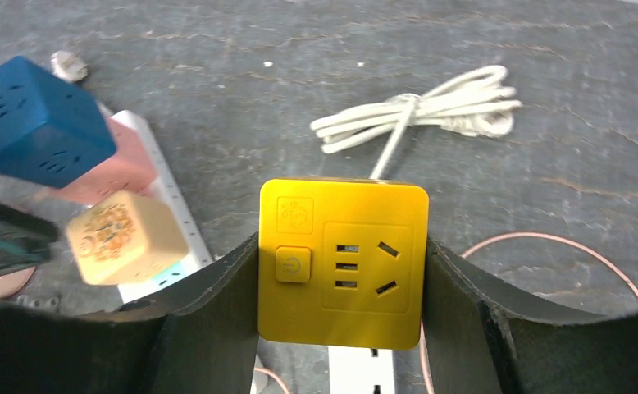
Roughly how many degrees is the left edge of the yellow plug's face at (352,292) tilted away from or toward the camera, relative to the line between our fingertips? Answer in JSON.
{"direction": "away", "degrees": 3}
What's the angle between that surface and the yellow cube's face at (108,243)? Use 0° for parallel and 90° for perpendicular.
17 deg
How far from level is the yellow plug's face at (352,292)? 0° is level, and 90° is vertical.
17 deg
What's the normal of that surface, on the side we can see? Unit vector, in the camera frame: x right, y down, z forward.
(-0.12, 0.06, -0.99)
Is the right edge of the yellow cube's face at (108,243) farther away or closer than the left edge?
closer
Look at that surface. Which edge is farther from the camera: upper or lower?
the upper edge
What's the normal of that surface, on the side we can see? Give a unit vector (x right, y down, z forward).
(-0.20, -0.22, -0.96)
